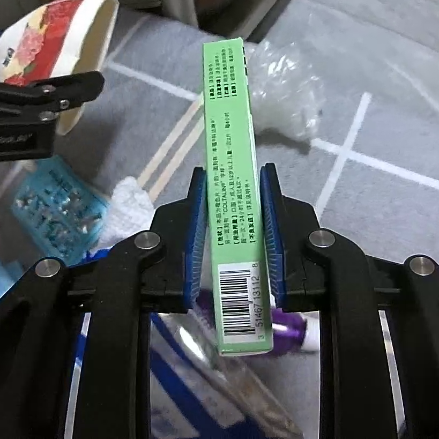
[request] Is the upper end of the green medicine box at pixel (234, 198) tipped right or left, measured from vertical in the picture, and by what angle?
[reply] Left by 5°.
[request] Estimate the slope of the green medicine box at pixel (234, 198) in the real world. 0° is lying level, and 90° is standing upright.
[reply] 1°.
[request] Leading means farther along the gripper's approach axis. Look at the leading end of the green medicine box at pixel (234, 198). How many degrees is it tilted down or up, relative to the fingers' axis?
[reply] Up by 40°.
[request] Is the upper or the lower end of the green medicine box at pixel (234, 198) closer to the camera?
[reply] Lower.
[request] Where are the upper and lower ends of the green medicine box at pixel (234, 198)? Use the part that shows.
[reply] (220, 39) and (249, 355)
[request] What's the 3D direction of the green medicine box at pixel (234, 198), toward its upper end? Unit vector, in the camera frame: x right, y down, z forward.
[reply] x=-0.07, y=-0.97, z=0.24
